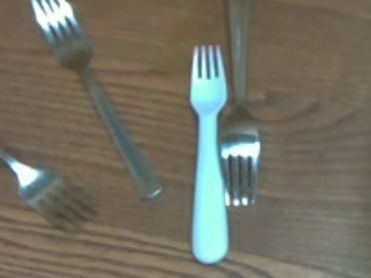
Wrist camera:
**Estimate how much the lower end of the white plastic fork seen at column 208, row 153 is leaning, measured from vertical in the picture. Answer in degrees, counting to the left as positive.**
0

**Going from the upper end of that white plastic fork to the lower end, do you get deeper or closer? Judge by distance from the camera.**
Closer.

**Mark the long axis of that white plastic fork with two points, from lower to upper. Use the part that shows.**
column 209, row 262 and column 208, row 46

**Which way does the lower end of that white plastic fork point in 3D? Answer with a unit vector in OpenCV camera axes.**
[0.00, 0.88, -0.47]

